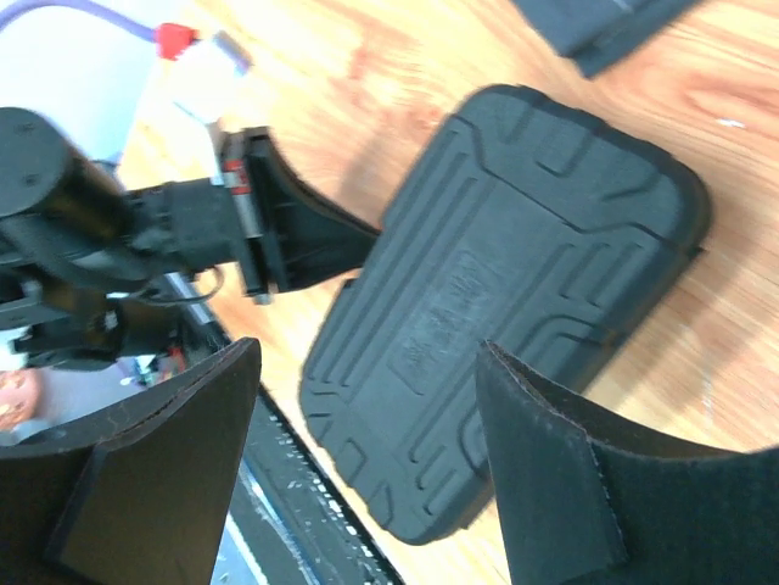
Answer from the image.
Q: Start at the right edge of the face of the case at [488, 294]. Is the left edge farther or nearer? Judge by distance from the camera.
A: Farther.
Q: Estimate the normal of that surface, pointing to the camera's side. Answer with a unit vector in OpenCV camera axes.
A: x=-0.58, y=-0.04, z=-0.81
